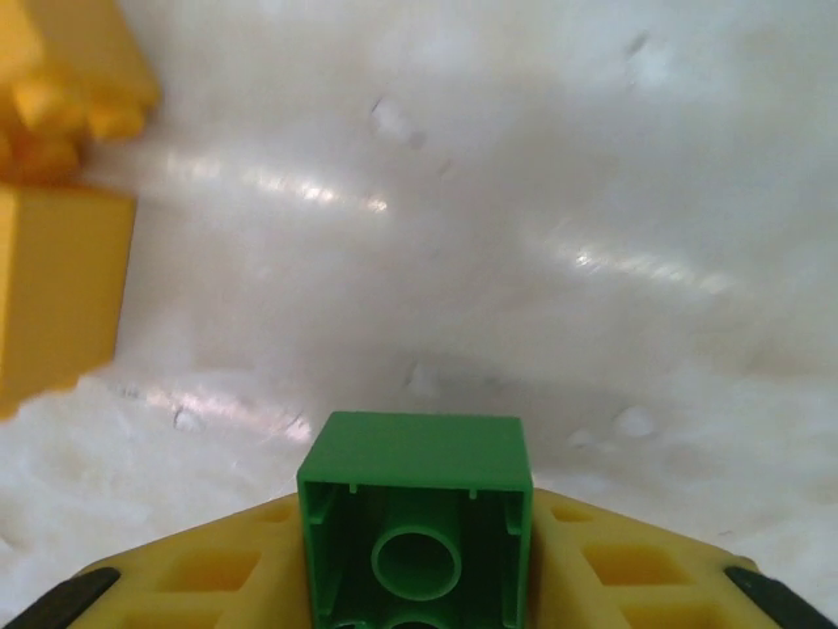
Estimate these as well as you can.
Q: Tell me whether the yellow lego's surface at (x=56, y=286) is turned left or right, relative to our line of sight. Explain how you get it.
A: Normal (right, down, forward): [0.97, 0.25, 0.00]
Result: Right
